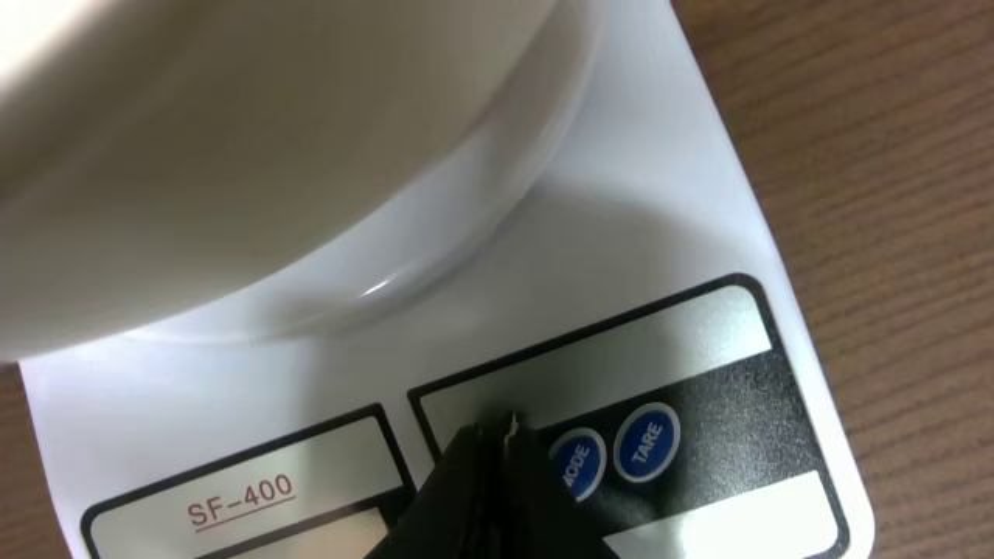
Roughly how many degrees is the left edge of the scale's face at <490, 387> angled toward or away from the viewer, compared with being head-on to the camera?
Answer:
away by 6 deg
